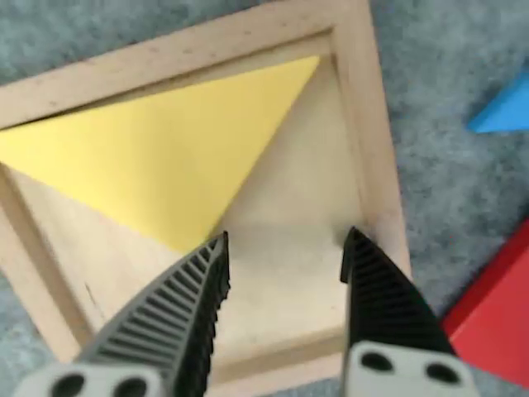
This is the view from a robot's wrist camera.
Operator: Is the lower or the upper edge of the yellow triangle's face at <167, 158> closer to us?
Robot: upper
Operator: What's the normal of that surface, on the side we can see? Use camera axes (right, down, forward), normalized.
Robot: (0.06, 0.35, -0.94)
